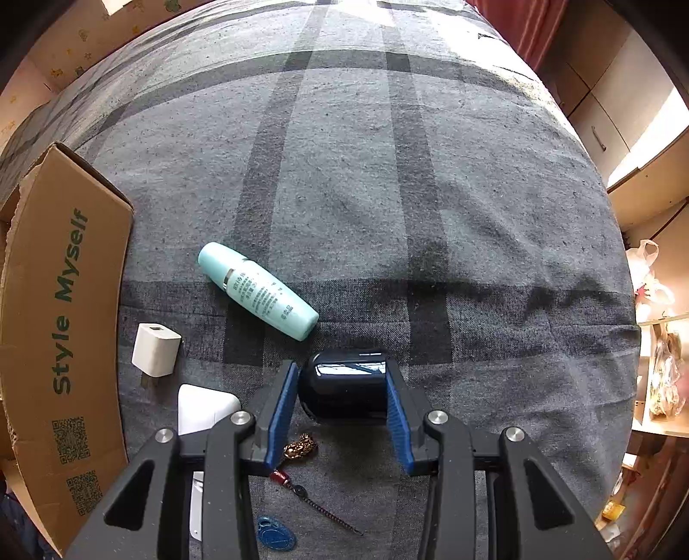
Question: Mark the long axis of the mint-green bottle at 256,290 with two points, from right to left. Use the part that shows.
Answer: 312,330 and 201,249

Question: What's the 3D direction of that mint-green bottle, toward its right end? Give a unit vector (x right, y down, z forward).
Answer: (0.83, 0.54, -0.16)

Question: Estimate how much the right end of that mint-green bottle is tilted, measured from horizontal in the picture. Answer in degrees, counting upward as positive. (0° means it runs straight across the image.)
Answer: -36

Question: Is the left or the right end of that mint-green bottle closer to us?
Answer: the right end

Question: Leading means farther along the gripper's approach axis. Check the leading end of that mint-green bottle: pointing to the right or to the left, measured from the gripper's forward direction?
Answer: to the left

